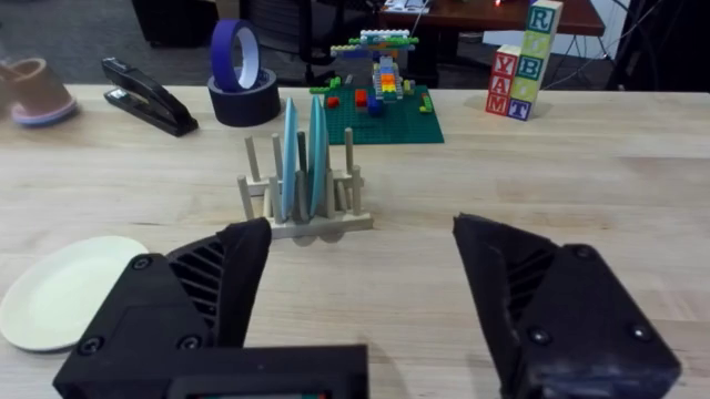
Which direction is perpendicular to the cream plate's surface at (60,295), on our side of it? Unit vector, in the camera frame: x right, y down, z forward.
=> (0.00, -0.76, -0.65)
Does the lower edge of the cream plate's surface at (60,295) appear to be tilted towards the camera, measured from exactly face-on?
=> yes
